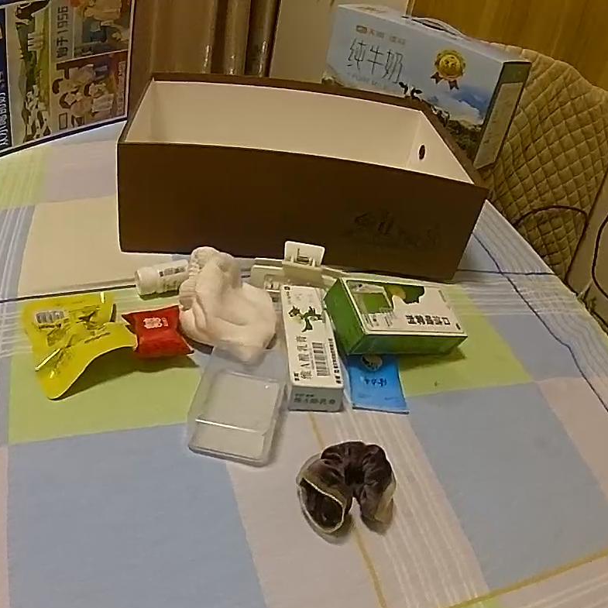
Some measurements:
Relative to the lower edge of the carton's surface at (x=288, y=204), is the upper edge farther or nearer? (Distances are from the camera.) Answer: Nearer
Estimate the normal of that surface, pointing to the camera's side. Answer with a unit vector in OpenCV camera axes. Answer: x=0.07, y=0.64, z=-0.77
